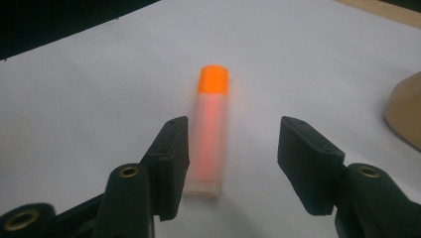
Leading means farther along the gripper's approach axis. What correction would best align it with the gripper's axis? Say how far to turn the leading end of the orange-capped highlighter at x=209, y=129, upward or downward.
Turn it 37 degrees down
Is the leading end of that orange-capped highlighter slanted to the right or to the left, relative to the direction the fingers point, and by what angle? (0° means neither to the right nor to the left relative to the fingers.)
7 degrees right
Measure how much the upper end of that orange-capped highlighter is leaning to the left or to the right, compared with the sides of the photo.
6 degrees right
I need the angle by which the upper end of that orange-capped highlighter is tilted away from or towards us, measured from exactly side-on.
35 degrees away
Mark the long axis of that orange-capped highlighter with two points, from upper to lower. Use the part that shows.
x=217, y=65 and x=202, y=195
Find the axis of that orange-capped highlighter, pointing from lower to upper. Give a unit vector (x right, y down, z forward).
[0.09, -0.81, 0.57]
